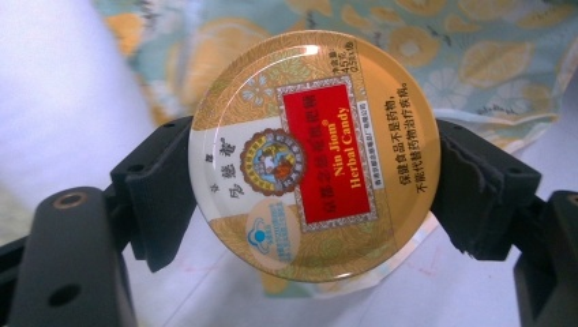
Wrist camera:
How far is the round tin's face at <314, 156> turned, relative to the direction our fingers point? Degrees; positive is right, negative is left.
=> -1
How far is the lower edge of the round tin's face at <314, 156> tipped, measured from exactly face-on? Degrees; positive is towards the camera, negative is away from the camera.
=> 4
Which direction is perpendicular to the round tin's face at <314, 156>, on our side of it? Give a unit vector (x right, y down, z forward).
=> x=-0.01, y=-0.05, z=-1.00
